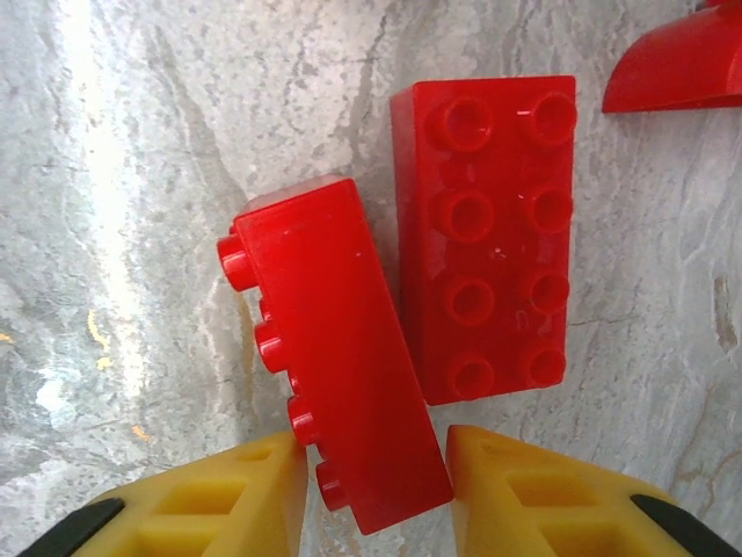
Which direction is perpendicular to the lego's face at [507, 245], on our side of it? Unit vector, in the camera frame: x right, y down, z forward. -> x=0.14, y=0.24, z=-0.96
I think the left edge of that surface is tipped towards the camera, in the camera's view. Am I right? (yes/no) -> Yes.
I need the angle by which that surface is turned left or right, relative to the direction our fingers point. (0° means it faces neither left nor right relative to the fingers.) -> 8 deg right.
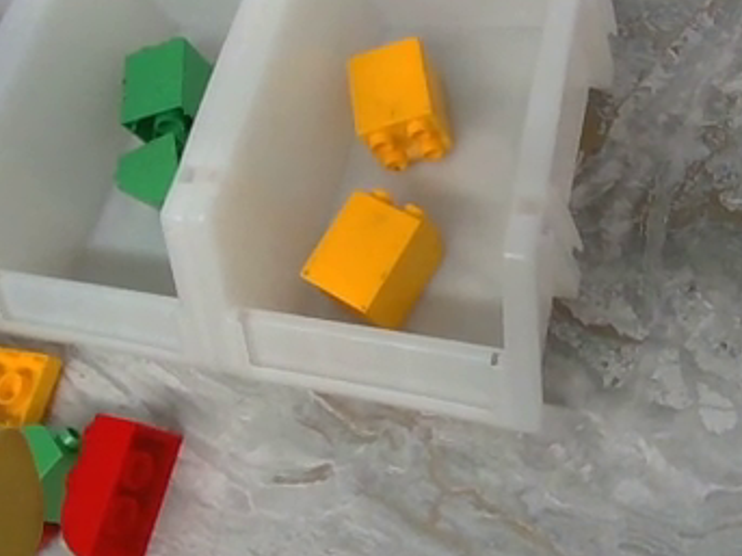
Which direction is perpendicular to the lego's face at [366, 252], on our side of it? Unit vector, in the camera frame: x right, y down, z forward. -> x=-0.34, y=-0.32, z=-0.88
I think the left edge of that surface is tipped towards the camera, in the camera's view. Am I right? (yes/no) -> No.
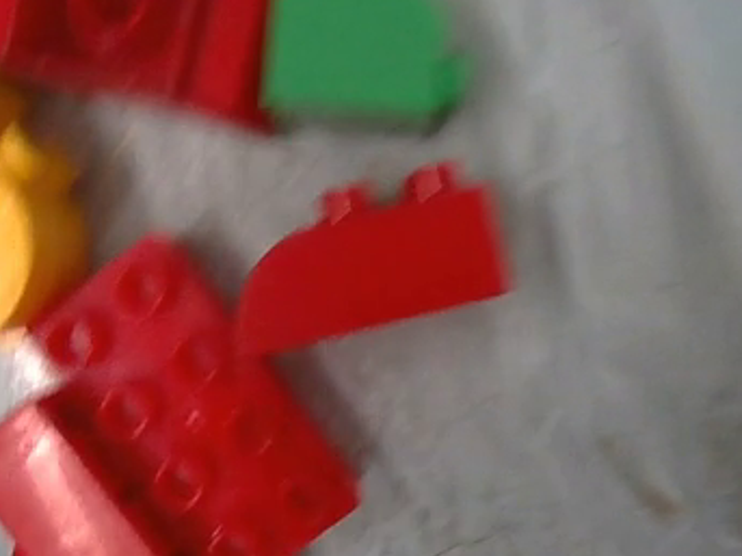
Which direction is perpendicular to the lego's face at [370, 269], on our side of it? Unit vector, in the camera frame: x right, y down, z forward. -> x=-0.01, y=0.04, z=-1.00
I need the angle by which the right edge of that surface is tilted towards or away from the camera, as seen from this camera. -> 1 deg towards.
